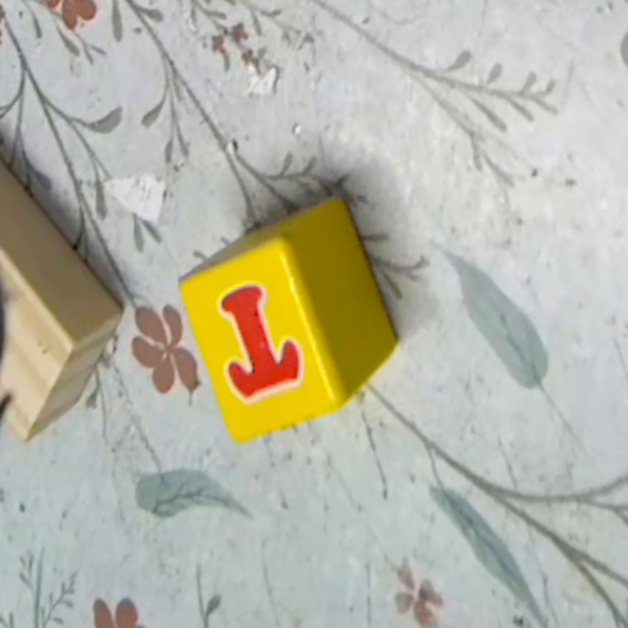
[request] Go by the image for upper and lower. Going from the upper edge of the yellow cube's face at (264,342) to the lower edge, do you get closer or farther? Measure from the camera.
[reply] farther
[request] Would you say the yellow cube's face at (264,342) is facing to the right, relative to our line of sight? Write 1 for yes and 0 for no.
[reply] 0
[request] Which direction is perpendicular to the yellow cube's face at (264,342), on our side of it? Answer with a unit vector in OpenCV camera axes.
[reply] (-0.57, 0.41, -0.72)
